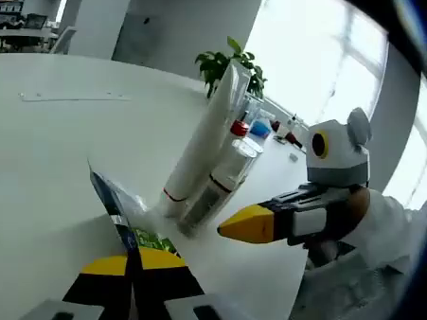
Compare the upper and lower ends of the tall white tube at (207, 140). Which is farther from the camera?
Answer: lower
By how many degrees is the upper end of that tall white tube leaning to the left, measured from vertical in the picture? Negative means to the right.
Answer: -27
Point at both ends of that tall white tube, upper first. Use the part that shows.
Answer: (242, 63) and (164, 214)
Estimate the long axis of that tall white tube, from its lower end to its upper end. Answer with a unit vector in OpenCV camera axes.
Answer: (0.47, -0.79, -0.39)
